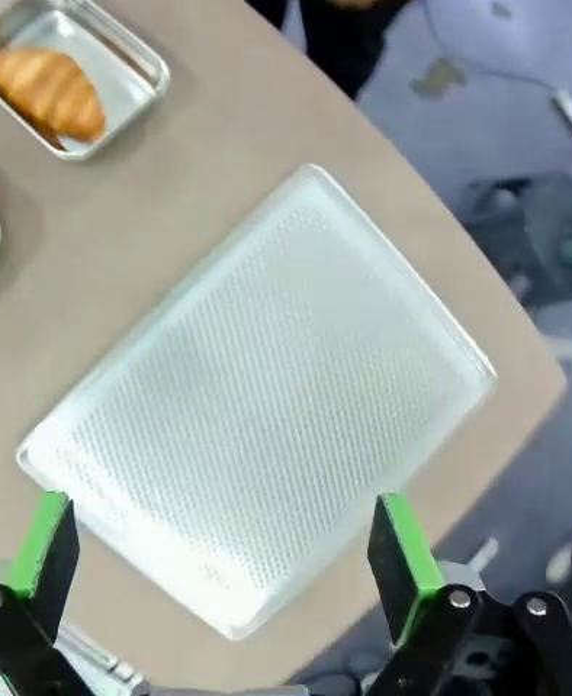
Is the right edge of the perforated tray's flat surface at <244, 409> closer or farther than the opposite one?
Farther
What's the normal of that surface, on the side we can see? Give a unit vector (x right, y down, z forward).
(0.23, 0.07, -0.97)
